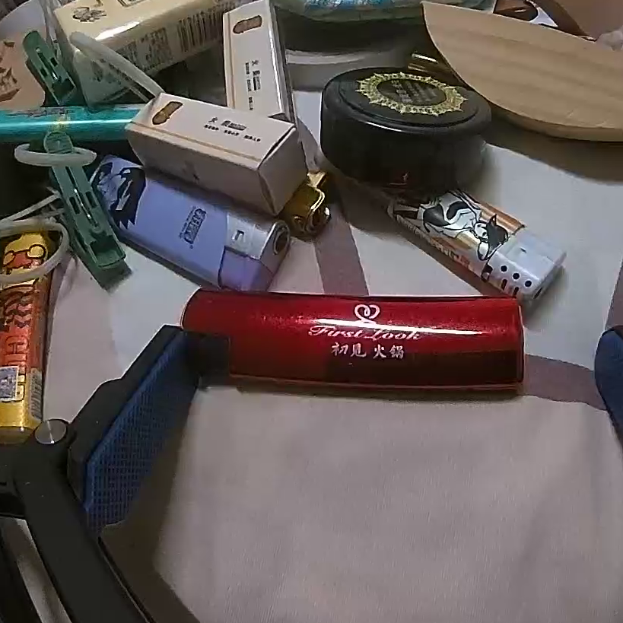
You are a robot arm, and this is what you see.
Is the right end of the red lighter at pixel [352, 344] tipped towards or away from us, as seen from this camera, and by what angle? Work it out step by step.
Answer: Ends: right [525, 344]; left [179, 331]
Axis, left to right (right, down, forward): [0.97, 0.03, -0.25]
Result: towards by 11°
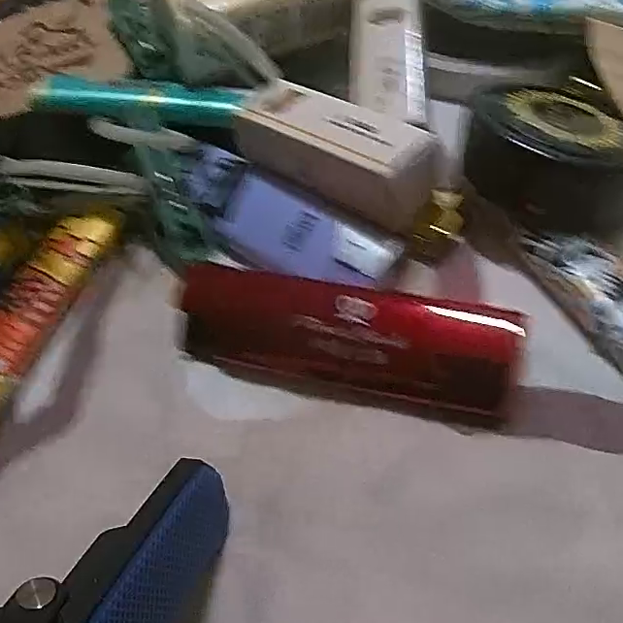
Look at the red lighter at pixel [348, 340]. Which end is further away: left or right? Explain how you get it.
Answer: Ends: left [180, 302]; right [518, 373]
Axis, right to left (right, down, forward): [-0.90, -0.18, 0.40]
Result: left
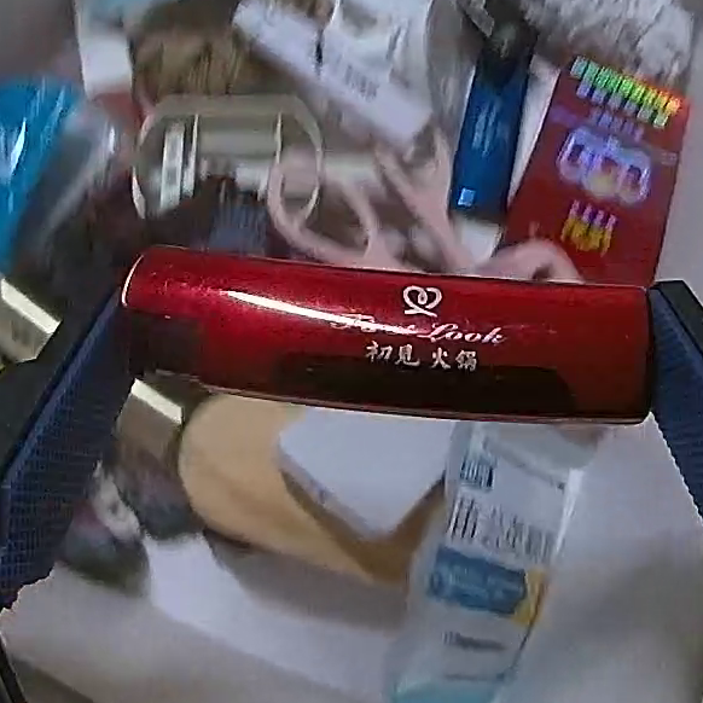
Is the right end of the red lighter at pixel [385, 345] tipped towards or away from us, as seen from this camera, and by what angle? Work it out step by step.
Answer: Ends: right [656, 364]; left [116, 302]
Axis, left to right (right, down, forward): [0.99, 0.12, -0.05]
Result: towards by 1°
